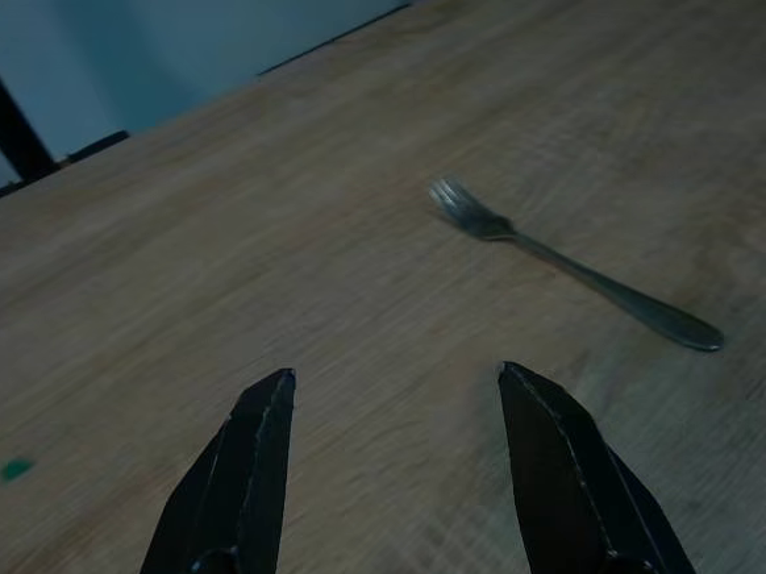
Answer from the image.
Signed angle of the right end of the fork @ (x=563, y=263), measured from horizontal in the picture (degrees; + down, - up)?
28
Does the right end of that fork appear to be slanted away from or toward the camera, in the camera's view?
Toward
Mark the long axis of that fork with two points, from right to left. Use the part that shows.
(x=721, y=347) and (x=427, y=192)
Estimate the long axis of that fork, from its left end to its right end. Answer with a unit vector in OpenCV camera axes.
[0.68, 0.48, -0.55]
